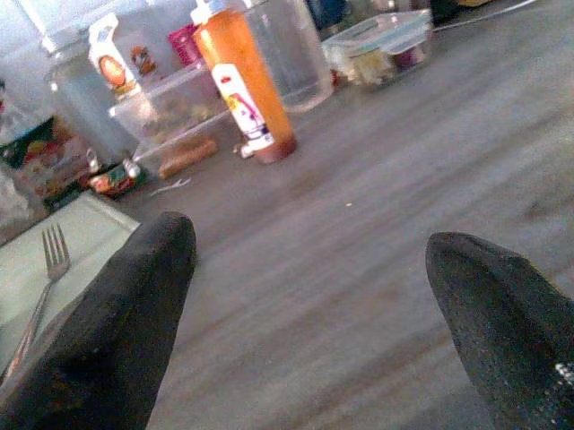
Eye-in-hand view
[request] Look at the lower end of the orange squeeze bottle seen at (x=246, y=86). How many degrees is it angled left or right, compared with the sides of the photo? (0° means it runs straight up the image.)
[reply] right by 25°
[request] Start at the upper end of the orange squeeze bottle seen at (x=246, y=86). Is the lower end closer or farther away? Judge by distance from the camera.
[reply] farther away
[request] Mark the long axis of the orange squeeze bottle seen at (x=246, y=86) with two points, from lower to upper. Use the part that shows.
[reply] (x=279, y=159) and (x=207, y=2)
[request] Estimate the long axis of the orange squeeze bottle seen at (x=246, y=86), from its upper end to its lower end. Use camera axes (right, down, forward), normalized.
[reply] [0.38, 0.79, 0.47]
